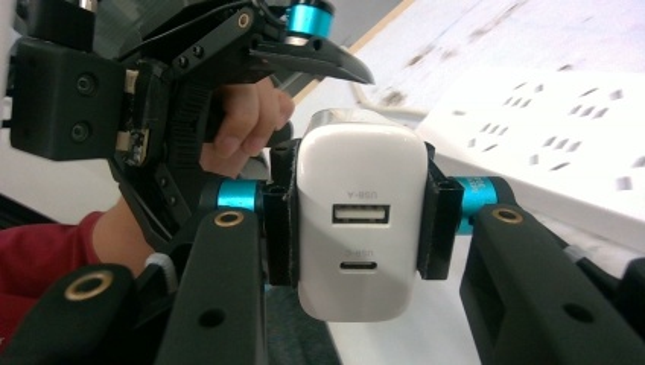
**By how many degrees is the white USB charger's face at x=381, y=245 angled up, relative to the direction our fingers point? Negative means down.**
2

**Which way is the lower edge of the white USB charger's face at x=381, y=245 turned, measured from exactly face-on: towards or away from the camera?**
away

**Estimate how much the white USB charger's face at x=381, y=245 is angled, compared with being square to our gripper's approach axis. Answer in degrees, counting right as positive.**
-2

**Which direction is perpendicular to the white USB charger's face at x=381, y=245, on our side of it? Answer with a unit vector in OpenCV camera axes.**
x=-0.02, y=0.27, z=-0.96

